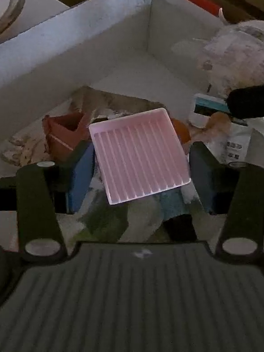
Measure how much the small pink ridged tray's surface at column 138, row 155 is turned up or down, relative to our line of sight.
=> 25 degrees up
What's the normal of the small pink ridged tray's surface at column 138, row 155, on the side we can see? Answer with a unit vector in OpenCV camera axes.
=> [0.04, -0.37, -0.93]
